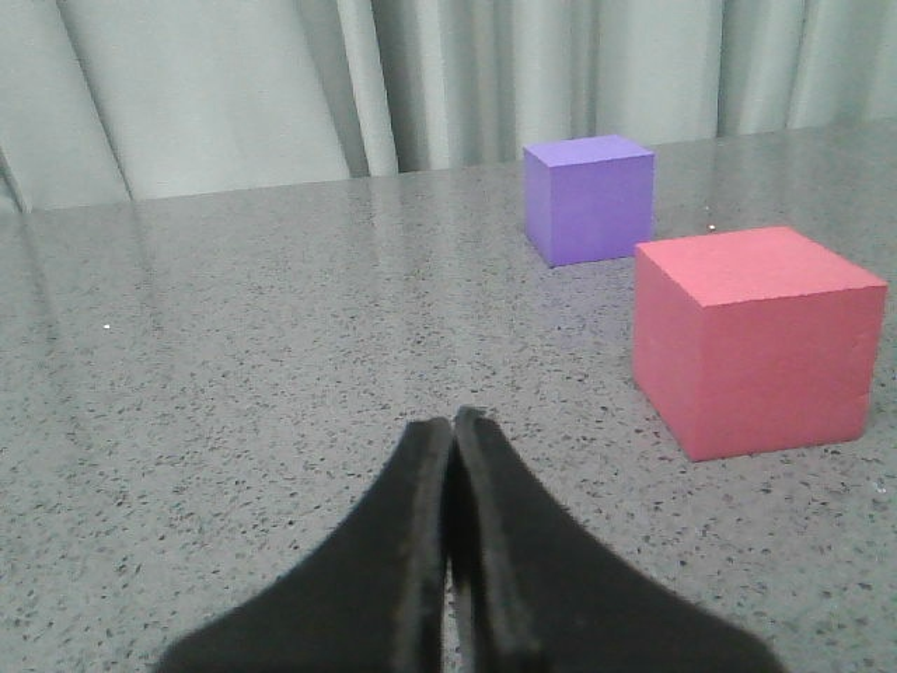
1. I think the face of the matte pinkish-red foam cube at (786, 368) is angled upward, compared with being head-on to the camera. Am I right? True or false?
False
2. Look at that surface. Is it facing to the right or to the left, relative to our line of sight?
Right
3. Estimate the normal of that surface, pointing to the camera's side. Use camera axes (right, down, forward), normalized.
x=0.08, y=0.44, z=-0.89
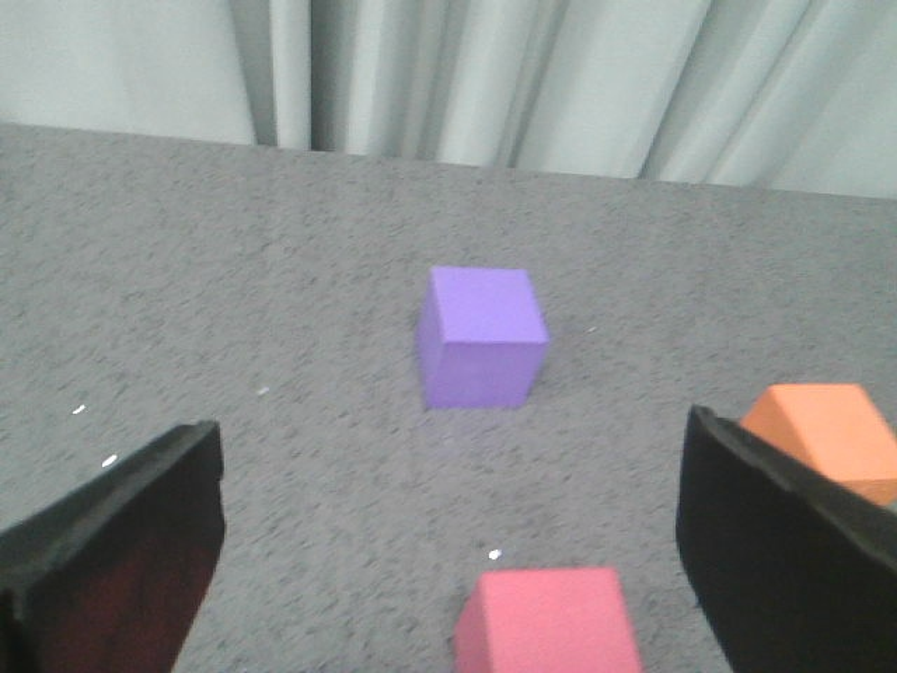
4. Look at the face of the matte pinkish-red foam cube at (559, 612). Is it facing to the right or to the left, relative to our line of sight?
Right
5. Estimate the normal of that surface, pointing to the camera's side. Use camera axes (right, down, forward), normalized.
x=0.14, y=-0.68, z=-0.72
